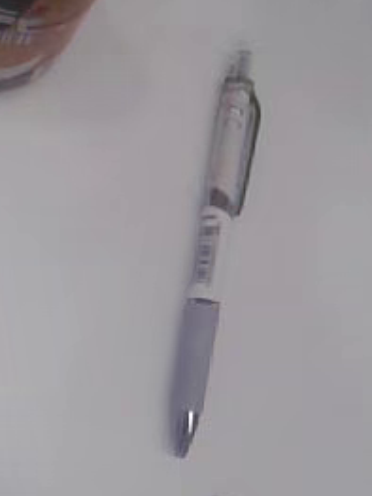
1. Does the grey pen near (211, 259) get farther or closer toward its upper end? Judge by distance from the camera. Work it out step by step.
Ends: upper (249, 51); lower (175, 455)
Axis, lower to upper (right, down, forward): (0.17, -0.95, 0.27)
Result: farther
